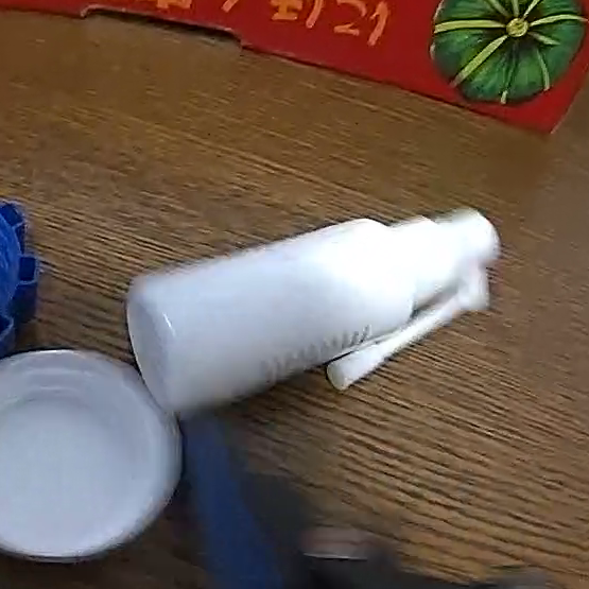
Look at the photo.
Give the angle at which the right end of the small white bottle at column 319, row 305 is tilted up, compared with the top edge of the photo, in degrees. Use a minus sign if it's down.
16
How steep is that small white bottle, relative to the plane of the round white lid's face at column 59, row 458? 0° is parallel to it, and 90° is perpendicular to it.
8 deg
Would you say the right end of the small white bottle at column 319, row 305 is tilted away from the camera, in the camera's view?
yes
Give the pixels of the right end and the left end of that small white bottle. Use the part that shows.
column 500, row 249 and column 134, row 354
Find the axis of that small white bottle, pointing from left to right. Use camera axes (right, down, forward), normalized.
(0.80, -0.20, 0.56)
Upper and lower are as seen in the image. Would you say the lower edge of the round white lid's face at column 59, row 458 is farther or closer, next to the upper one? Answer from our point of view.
closer
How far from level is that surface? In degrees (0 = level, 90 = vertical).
5 deg
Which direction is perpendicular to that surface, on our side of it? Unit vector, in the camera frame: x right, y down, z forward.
(0.27, -0.52, -0.81)
